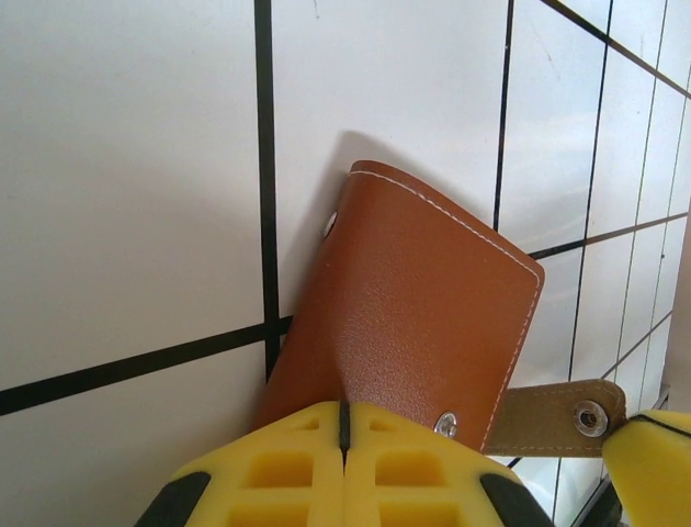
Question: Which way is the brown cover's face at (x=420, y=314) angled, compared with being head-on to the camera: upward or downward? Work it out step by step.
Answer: Normal (right, down, forward): x=0.53, y=0.10, z=-0.84
Result: down

